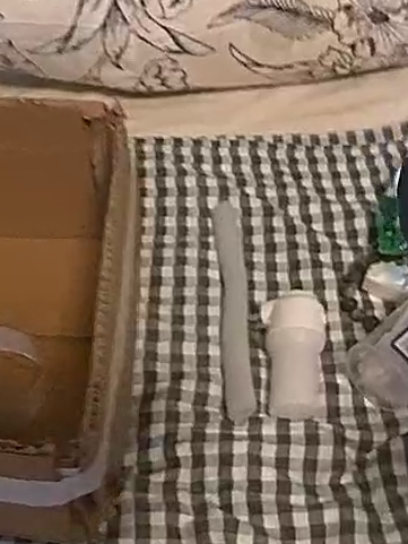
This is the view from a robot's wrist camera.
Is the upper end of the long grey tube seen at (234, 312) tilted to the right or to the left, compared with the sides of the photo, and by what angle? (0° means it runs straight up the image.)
to the left by 4°
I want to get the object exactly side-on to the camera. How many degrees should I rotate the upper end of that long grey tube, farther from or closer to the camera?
turn it closer to the camera by 36°
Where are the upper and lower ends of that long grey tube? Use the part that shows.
(227, 202) and (240, 421)
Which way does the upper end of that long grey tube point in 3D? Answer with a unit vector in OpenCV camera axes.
(-0.03, -0.78, 0.63)
